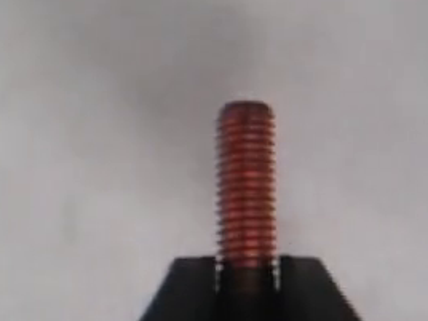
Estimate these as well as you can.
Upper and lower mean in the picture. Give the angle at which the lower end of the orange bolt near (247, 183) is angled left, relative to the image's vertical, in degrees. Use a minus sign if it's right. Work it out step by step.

Ends: lower (248, 267); upper (245, 101)
Result: -1

